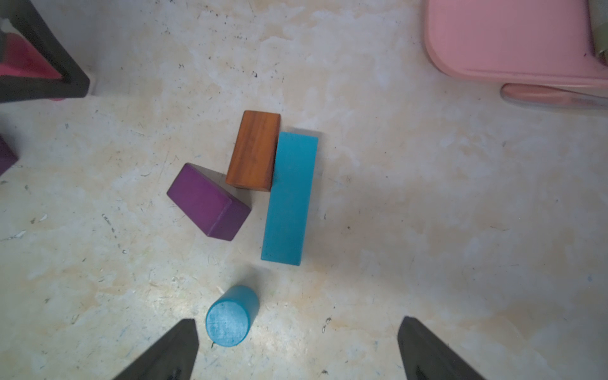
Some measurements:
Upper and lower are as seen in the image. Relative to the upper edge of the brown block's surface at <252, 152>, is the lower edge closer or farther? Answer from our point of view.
closer

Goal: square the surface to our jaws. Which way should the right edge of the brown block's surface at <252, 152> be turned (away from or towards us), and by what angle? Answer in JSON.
{"turn": "towards", "degrees": 1}

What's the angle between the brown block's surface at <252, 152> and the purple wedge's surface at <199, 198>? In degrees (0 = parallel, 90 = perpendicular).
22 degrees

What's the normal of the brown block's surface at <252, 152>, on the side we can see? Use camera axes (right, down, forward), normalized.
(0.04, -0.39, -0.92)

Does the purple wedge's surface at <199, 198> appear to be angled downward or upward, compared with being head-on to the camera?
up

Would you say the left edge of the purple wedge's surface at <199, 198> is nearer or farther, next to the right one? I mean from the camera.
farther

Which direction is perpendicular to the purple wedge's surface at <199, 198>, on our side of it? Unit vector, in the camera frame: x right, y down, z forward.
(-0.31, -0.23, -0.92)

